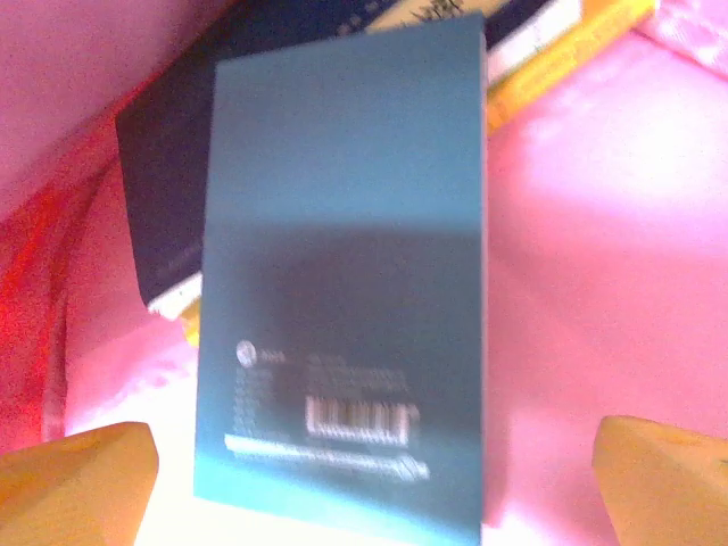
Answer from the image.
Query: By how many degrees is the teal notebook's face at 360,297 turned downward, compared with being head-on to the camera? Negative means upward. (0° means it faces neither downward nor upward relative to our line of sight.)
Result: -4
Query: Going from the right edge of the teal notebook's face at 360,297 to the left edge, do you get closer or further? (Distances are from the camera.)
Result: further
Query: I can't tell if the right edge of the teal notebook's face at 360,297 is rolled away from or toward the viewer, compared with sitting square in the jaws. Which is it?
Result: toward the viewer
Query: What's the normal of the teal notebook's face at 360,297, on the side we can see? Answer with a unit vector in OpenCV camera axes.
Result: x=-0.34, y=-0.11, z=-0.93
